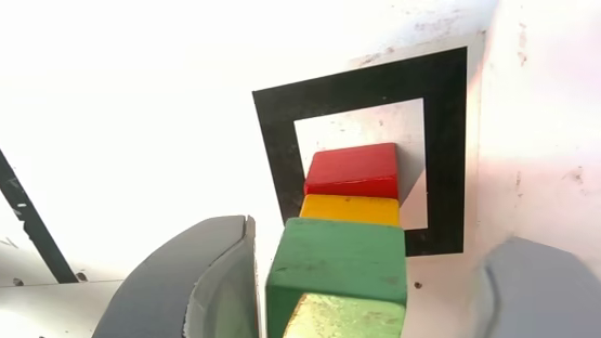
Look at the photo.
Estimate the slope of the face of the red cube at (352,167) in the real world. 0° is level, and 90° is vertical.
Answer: 88°.
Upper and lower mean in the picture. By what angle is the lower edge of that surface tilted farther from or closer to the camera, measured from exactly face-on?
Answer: Closer by 66°.
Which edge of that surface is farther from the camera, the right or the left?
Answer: Left.
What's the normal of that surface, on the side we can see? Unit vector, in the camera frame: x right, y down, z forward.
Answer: [-0.17, -0.90, -0.39]
